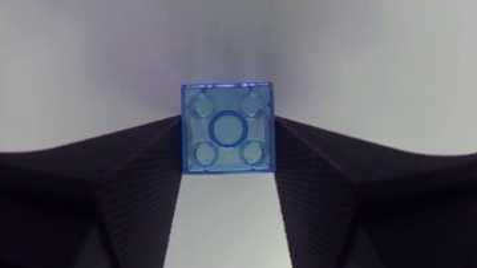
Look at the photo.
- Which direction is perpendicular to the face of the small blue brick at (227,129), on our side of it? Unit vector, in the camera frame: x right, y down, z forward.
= [0.03, 0.15, -0.99]
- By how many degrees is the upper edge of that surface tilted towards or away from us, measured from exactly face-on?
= 8° towards.
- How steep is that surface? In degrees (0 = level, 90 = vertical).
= 5°.
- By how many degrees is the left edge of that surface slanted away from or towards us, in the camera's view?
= 0°.
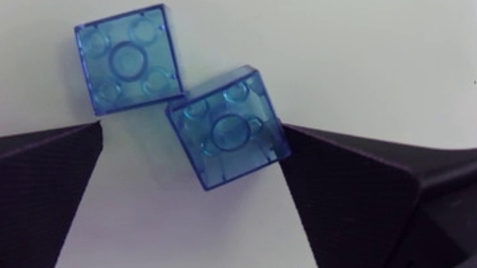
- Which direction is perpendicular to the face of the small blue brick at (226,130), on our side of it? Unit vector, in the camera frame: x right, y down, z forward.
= [0.10, 0.31, -0.95]
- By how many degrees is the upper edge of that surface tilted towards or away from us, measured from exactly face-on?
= 17° towards.
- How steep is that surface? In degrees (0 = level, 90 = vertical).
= 3°.
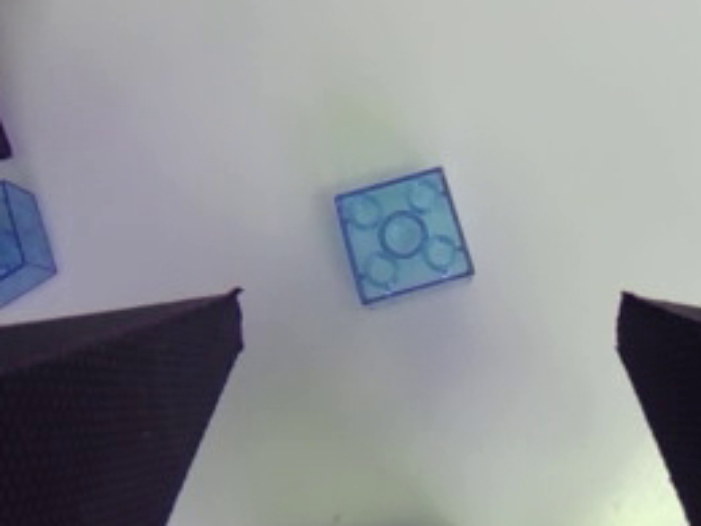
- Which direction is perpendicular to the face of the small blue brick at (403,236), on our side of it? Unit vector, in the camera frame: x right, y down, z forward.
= [-0.16, -0.14, -0.98]
